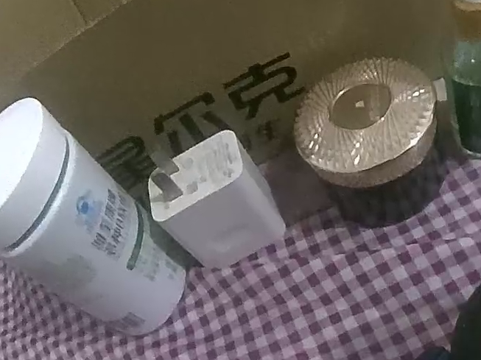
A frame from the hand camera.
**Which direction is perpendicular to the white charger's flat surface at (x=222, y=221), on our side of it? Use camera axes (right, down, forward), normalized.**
(0.20, 0.71, -0.68)

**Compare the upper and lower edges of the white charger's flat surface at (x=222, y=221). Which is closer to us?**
upper

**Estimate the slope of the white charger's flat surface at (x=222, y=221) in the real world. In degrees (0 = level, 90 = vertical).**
90°

